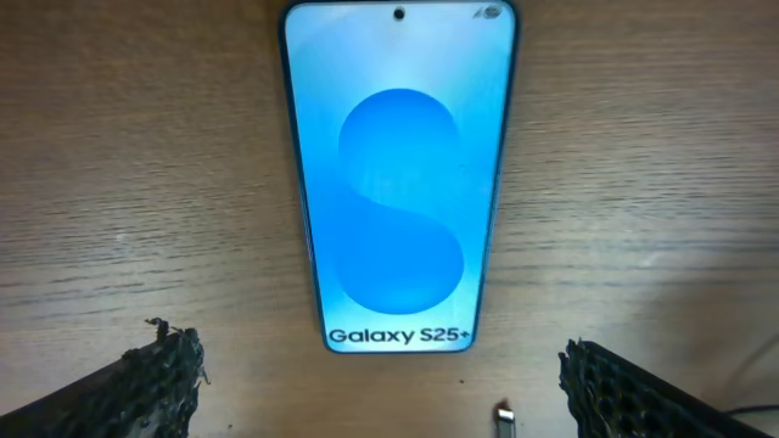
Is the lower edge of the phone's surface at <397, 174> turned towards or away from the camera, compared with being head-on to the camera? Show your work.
Normal (right, down, forward): (0.01, 0.51, -0.86)
Result: away from the camera
